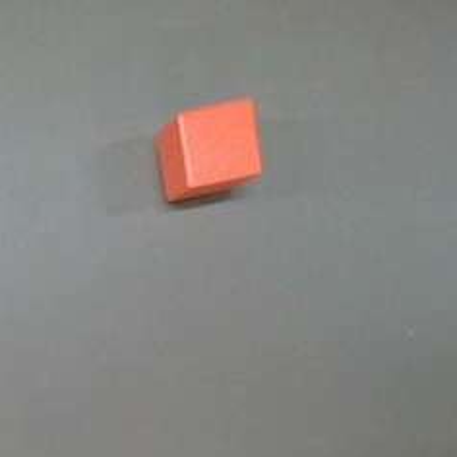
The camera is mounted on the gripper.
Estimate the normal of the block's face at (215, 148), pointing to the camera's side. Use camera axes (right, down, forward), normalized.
[0.37, -0.12, -0.92]
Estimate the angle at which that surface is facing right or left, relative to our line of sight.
right by 21 degrees
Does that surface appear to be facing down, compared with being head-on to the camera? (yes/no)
no
